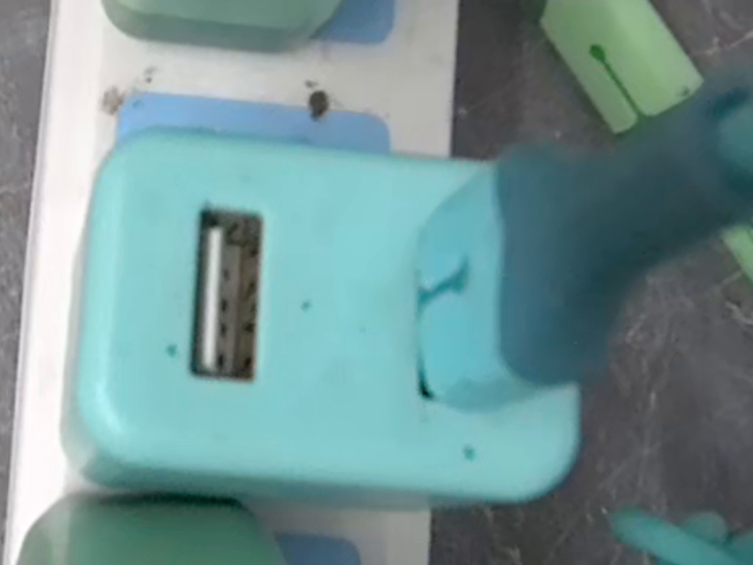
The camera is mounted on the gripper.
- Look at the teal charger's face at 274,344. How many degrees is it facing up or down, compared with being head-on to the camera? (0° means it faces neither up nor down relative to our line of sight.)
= Up by 5°
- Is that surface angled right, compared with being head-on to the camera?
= Yes
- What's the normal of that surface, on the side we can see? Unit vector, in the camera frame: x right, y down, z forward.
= x=0.24, y=-0.13, z=-0.96
